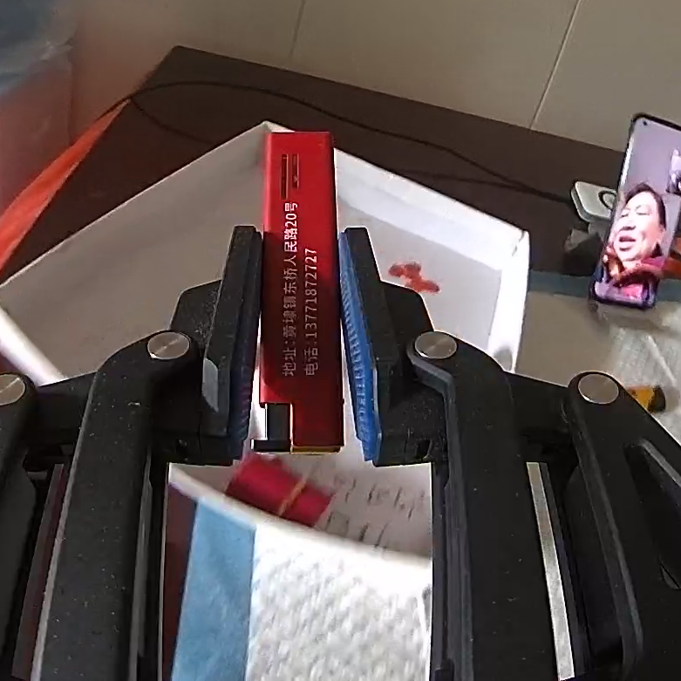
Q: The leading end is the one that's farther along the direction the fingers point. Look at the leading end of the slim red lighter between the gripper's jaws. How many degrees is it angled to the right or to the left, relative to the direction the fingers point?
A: 0 degrees
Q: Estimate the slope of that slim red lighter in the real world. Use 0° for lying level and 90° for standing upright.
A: 24 degrees
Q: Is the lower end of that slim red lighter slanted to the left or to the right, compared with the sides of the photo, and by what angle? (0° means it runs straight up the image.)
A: 1 degree right
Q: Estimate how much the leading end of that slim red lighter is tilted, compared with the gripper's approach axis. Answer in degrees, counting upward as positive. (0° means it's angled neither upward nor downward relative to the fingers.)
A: 34
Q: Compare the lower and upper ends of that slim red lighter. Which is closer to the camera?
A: lower
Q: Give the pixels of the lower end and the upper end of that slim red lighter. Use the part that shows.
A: x=304, y=452 and x=298, y=130
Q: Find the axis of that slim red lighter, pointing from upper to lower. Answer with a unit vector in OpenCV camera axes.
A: x=0.05, y=0.95, z=-0.30
